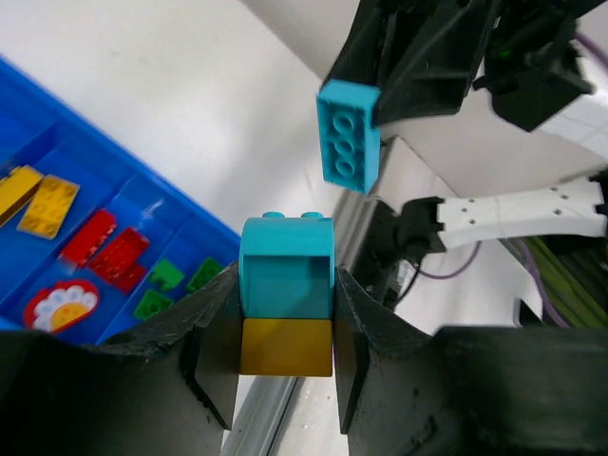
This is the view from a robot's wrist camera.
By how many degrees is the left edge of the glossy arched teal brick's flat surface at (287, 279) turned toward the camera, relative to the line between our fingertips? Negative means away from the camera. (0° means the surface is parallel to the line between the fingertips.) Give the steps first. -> Normal (right, down, forward): x=-0.04, y=-0.05, z=-1.00
Line between the fingertips: x=1.00, y=0.01, z=-0.01
Result: -2
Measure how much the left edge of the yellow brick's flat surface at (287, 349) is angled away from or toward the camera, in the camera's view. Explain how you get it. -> Normal (right, down, forward): x=-0.07, y=-0.12, z=-0.99
Result: 7 degrees away
